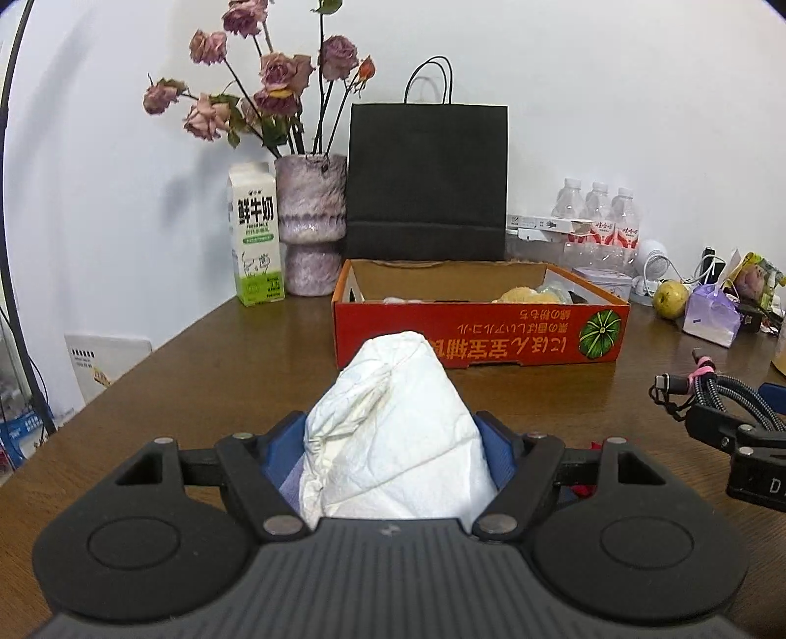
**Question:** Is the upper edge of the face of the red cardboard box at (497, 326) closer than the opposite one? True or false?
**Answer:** true

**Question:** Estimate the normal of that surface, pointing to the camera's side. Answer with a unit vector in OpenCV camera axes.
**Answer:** [0.06, 0.37, -0.93]

